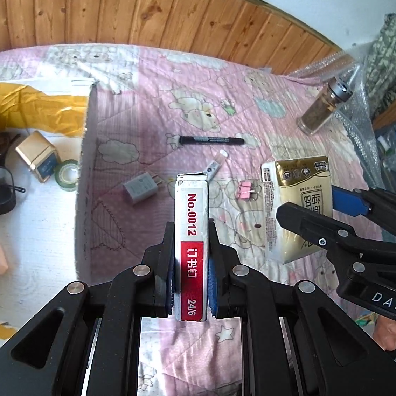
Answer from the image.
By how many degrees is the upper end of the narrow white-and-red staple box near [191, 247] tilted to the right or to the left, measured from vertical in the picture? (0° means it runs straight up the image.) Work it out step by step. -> Ends: upper [191, 173]; lower [190, 321]
Result: To the right by 1°
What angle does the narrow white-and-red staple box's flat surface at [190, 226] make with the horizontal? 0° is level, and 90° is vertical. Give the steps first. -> Normal (right, down, forward): [0.02, -0.02, -1.00]
Up: [0.33, -0.39, -0.86]
Result: 29°
